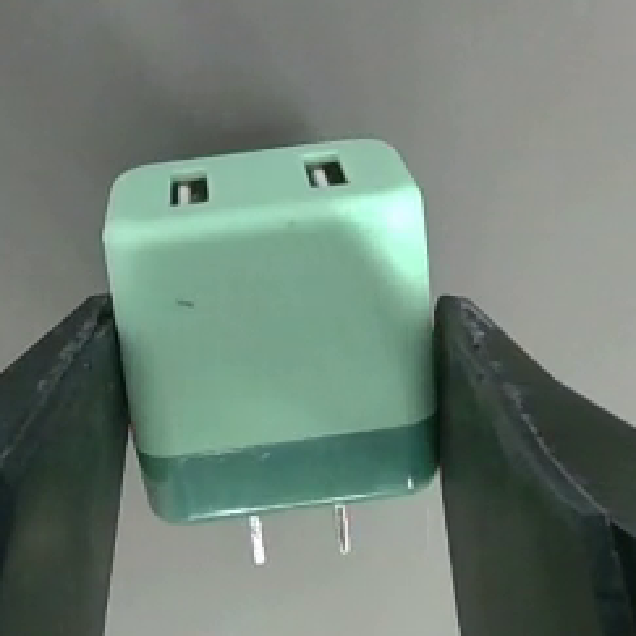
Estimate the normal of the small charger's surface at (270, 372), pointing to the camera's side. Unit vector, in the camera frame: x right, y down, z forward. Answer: x=0.07, y=0.38, z=-0.92
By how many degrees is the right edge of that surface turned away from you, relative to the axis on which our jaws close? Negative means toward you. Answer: 3
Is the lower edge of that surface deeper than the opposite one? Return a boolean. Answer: true
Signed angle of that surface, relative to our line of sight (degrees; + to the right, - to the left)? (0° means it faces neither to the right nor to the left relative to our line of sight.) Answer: 2
